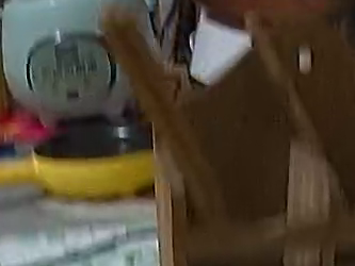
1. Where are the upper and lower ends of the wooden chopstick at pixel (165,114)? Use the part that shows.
(111,9) and (219,221)
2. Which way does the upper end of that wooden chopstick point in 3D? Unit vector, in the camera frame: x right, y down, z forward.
x=-0.41, y=-0.81, z=-0.42
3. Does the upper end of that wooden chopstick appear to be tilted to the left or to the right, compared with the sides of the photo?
Left.
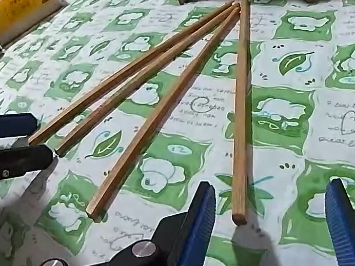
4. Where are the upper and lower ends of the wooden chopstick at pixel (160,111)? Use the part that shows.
(239,11) and (90,217)
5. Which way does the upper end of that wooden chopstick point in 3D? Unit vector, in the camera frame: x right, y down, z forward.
x=0.50, y=-0.76, z=0.41
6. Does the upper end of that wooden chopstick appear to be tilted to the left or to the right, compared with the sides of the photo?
Right.
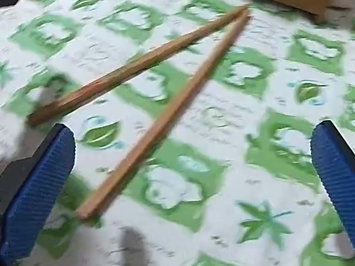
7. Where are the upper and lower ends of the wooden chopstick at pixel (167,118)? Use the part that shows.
(250,11) and (82,221)
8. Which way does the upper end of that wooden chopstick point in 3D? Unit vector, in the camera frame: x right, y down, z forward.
x=0.50, y=-0.69, z=0.52
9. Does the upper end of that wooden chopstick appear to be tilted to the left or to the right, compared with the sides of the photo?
Right.
